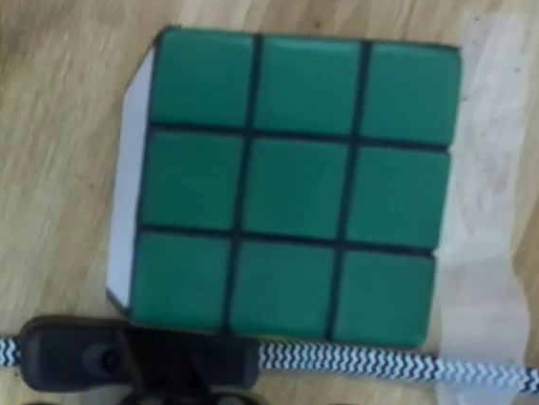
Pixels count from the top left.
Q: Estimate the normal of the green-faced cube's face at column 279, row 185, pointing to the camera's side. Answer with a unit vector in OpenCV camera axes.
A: [0.32, -0.05, -0.95]
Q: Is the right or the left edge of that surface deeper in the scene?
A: the right edge
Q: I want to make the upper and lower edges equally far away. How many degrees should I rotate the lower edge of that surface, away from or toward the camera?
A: turn it 4 degrees away from the camera
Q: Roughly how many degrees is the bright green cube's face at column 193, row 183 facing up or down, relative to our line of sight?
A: 5 degrees up
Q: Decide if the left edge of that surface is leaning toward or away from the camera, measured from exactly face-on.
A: toward the camera
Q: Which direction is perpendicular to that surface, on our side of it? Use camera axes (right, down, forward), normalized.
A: [0.29, -0.06, -0.95]
